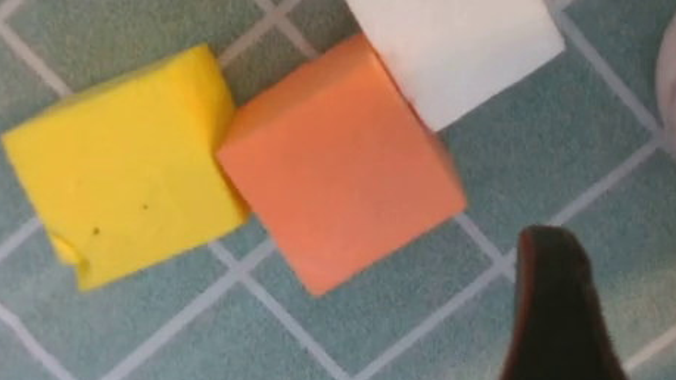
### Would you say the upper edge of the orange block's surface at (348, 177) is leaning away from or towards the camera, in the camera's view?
Towards

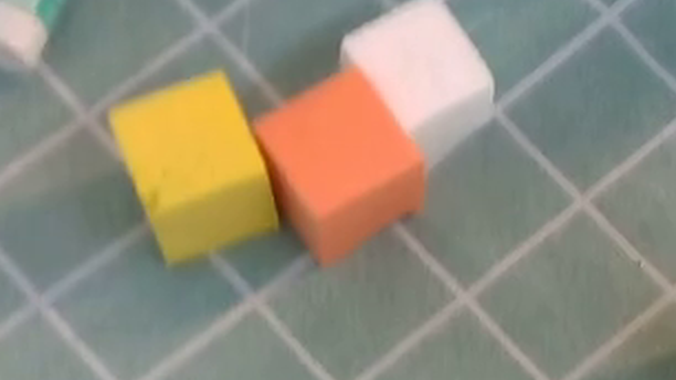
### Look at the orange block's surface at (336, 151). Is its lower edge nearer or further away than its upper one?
Nearer

